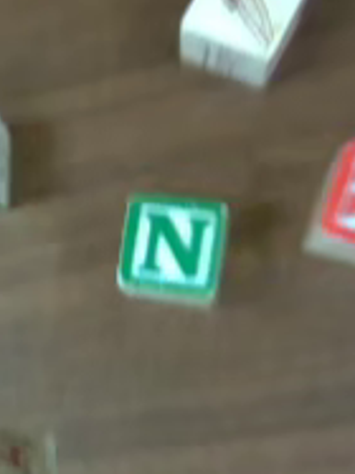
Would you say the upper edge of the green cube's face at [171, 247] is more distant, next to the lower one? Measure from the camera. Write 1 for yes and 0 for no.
1
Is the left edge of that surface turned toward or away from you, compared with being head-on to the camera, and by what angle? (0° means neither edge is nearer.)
away by 2°
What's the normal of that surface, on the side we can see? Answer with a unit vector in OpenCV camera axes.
x=-0.03, y=-0.17, z=-0.98
